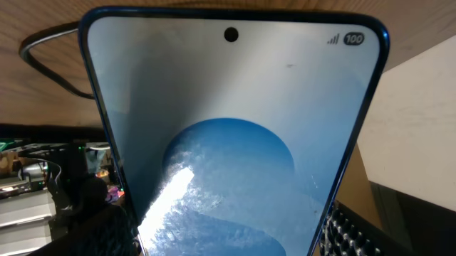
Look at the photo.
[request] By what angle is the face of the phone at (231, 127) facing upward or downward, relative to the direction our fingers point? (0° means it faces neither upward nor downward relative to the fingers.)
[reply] 0°.
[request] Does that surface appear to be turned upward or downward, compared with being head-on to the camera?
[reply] Downward.
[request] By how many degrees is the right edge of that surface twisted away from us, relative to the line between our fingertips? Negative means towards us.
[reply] -3
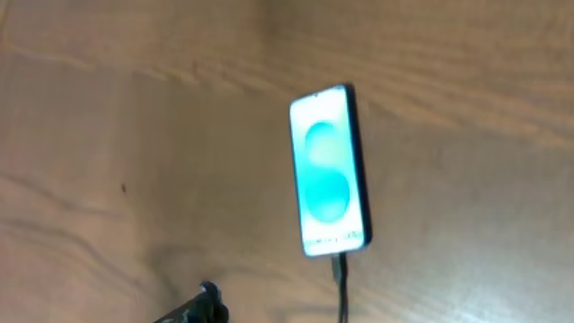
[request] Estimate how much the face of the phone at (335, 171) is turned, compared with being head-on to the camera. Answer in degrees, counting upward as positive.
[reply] 5
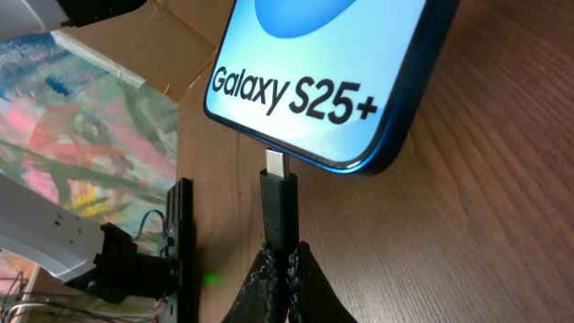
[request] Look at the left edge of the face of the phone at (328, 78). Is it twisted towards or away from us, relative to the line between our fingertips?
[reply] Away from us.
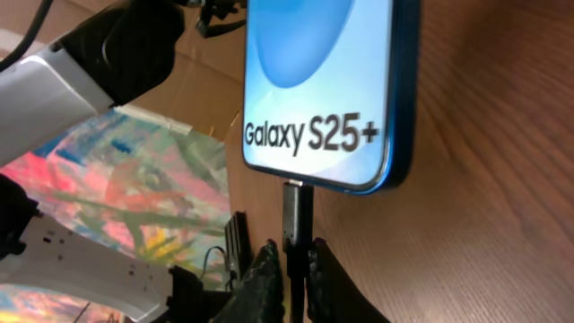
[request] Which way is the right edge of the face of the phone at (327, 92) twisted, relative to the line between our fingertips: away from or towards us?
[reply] Towards us.
